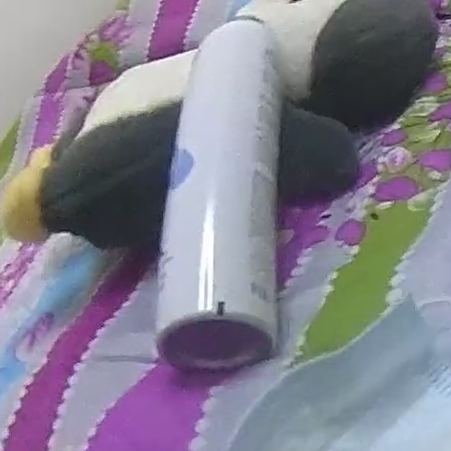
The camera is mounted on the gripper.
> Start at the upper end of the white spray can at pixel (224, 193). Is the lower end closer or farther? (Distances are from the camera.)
Closer
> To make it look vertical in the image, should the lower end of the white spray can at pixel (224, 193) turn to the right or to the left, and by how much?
Turn it right by 3°
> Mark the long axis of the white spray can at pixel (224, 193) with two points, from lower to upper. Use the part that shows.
(224, 369) and (242, 19)
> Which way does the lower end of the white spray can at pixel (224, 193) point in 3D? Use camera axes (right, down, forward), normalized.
(0.01, 0.79, -0.61)
